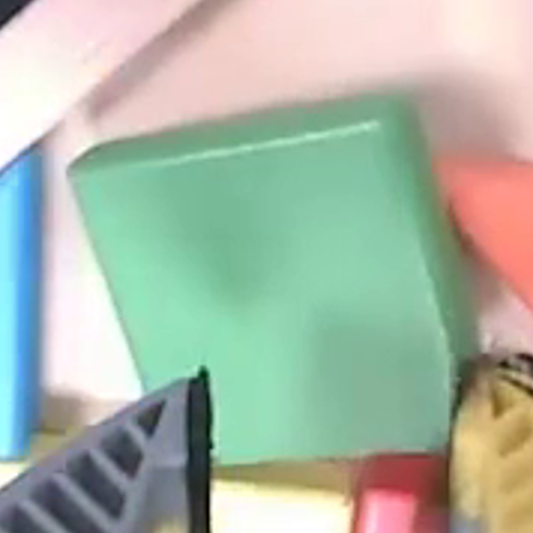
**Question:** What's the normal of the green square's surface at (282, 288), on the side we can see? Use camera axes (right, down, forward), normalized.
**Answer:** [-0.09, 0.41, -0.91]

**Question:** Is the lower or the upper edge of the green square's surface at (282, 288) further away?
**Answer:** lower

